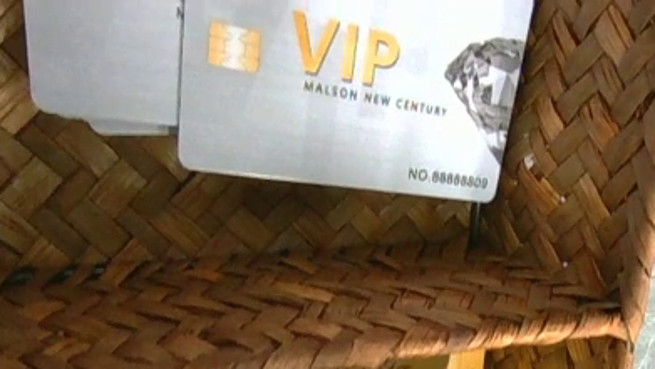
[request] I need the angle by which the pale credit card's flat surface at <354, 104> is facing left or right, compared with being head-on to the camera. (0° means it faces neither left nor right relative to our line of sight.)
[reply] right by 23°
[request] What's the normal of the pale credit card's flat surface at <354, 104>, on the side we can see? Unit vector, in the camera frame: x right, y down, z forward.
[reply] x=0.36, y=0.16, z=-0.92
